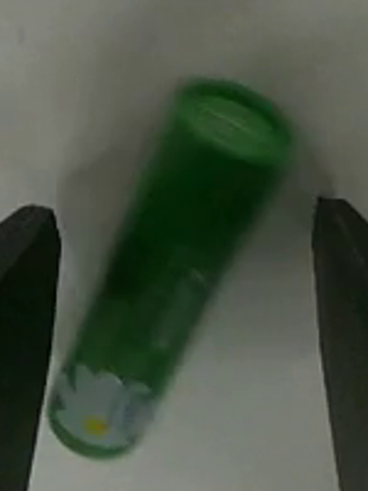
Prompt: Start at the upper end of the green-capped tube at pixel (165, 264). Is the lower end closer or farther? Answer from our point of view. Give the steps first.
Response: Ends: lower (78, 452); upper (246, 88)
Axis, upper to lower (right, down, forward): (-0.38, 0.80, 0.47)
Result: farther

